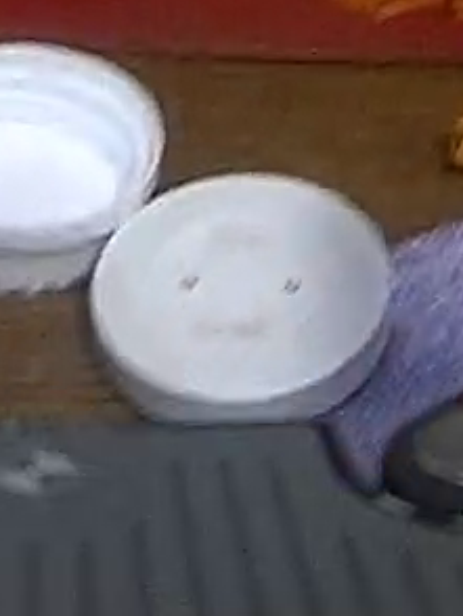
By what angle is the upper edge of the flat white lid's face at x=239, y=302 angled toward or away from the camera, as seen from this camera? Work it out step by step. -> Normal (right, down, forward): x=-0.02, y=-0.61, z=-0.80
Result: 38 degrees away from the camera.
